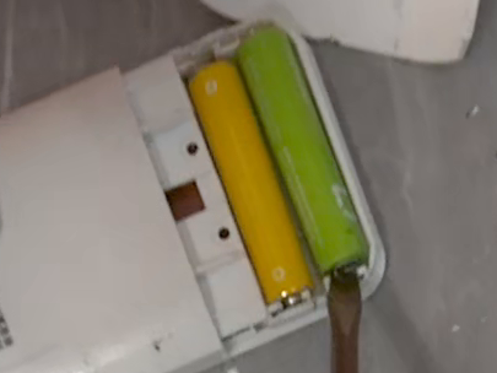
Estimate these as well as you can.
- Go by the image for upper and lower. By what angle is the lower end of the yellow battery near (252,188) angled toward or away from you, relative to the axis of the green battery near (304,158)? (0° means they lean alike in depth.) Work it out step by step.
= Ends: lower (292,300); upper (208,64)
Axis, upper to lower (right, down, forward): (0.34, 0.87, -0.37)
Other ends: lower (346,275); upper (257,28)
Other axis, upper to lower: (0.34, 0.87, -0.36)
Result: 0°.
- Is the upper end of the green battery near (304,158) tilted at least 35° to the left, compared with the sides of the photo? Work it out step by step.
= Ends: upper (257,28); lower (346,275)
Result: No.
